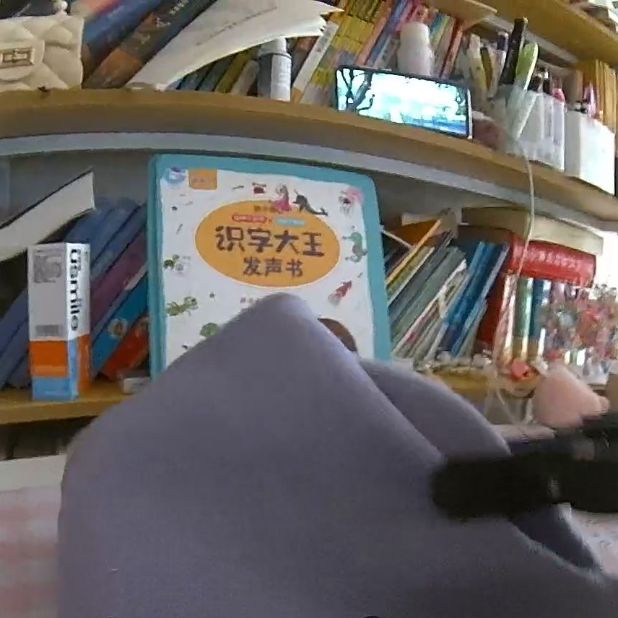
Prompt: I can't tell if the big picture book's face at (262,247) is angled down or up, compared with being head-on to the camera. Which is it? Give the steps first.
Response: Normal (right, down, forward): (0.40, -0.19, -0.89)
Result: Up.

